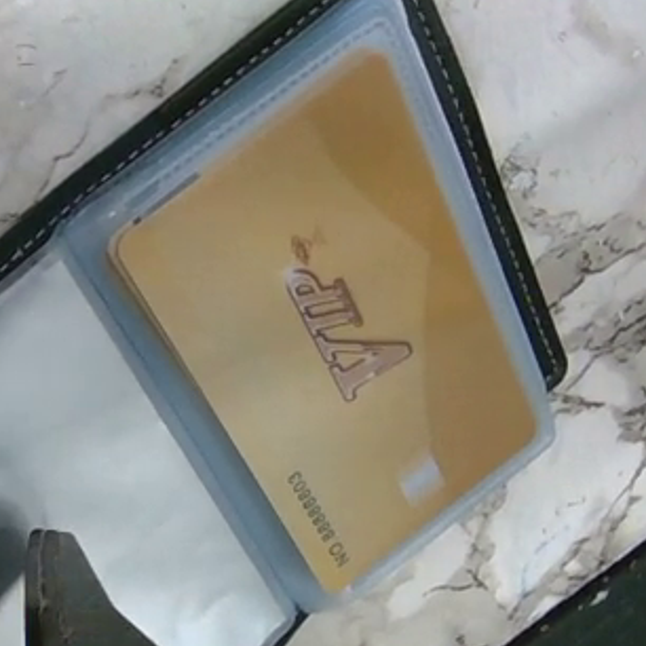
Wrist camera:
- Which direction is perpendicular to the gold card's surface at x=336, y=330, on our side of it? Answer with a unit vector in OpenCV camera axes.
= (0.56, 0.20, -0.80)
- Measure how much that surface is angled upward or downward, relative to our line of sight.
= 14 degrees downward
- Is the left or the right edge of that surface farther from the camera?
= the right edge
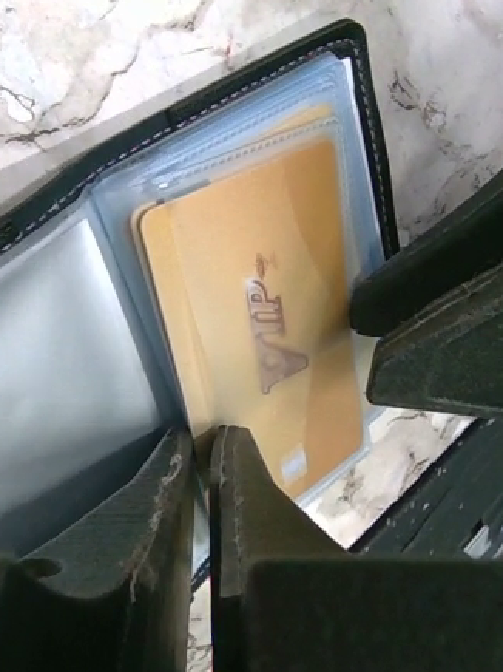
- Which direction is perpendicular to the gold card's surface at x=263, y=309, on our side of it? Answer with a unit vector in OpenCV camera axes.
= (0.65, 0.19, -0.73)
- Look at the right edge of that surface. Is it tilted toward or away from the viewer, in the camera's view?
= away from the viewer
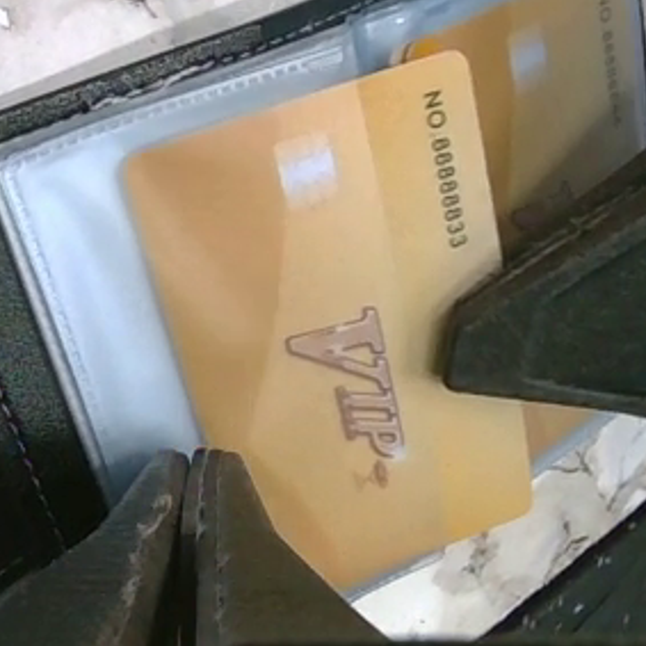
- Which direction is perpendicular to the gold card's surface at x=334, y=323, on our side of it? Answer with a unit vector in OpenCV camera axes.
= (0.49, 0.23, -0.84)
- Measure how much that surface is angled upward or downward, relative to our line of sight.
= 15 degrees downward
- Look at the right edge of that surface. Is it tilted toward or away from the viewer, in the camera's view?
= away from the viewer
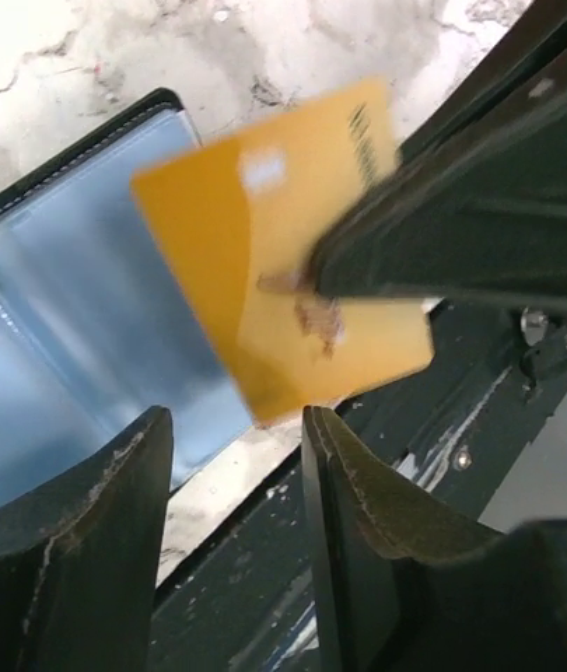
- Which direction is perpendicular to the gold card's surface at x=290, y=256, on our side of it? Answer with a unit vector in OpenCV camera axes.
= (0.18, 0.46, -0.87)
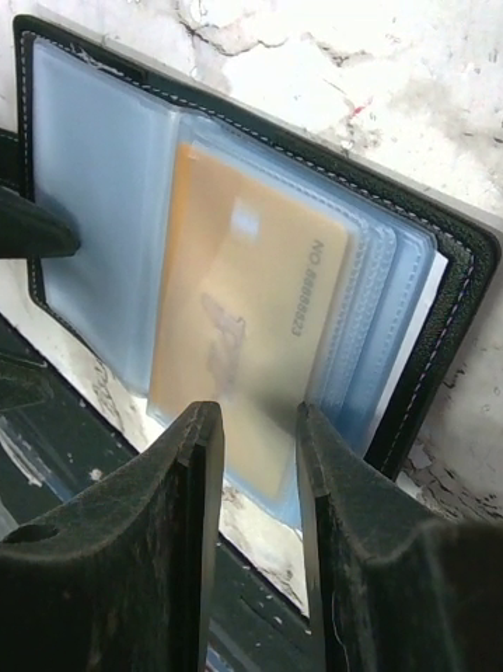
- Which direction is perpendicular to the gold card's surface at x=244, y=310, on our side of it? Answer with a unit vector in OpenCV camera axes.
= (-0.67, 0.31, -0.67)
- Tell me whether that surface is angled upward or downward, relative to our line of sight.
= downward
